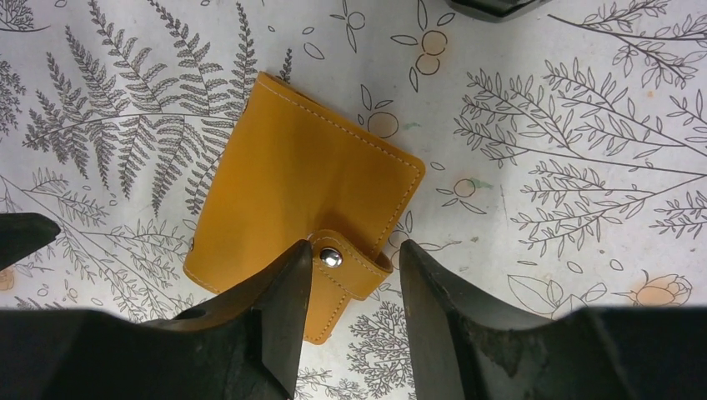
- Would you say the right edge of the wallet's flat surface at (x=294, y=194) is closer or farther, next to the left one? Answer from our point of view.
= closer
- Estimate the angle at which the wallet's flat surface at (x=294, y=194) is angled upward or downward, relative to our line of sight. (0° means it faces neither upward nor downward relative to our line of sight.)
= 14 degrees down
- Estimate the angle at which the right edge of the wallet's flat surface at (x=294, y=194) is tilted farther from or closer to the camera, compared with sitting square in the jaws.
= 12 degrees closer
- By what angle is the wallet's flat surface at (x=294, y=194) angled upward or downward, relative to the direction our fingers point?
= 36 degrees up
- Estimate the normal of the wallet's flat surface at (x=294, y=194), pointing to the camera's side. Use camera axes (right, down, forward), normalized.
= [-0.23, 0.23, -0.95]
